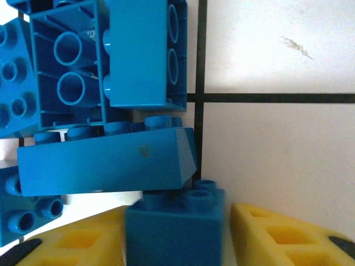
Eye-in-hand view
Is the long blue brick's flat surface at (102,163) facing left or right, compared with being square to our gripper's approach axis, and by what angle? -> left by 14 deg
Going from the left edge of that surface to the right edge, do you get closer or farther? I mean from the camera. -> closer
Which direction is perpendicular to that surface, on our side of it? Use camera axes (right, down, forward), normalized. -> (-0.23, 0.05, -0.97)
